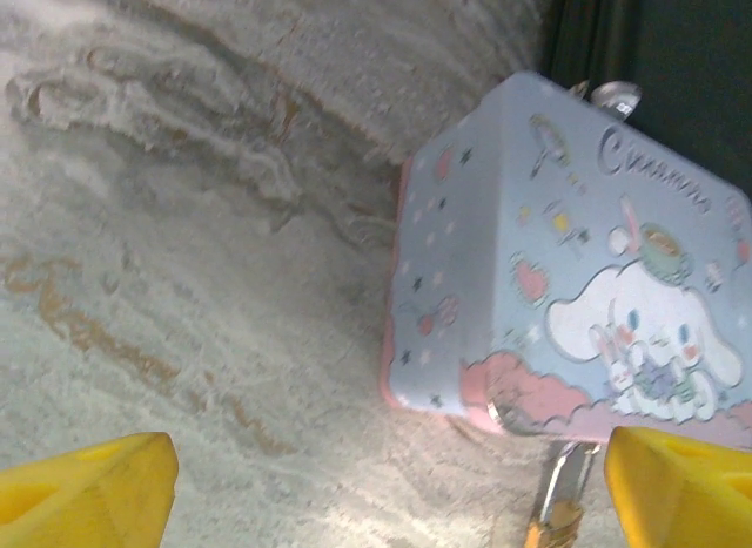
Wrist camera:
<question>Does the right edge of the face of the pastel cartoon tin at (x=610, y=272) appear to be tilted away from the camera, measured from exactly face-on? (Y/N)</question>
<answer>Y</answer>
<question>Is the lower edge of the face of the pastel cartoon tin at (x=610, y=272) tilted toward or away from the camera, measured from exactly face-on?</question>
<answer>Toward.</answer>
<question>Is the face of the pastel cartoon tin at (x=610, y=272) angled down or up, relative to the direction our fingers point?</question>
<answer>Up.</answer>
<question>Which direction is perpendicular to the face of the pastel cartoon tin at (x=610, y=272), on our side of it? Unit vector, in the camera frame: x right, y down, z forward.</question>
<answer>x=0.47, y=-0.15, z=-0.87</answer>
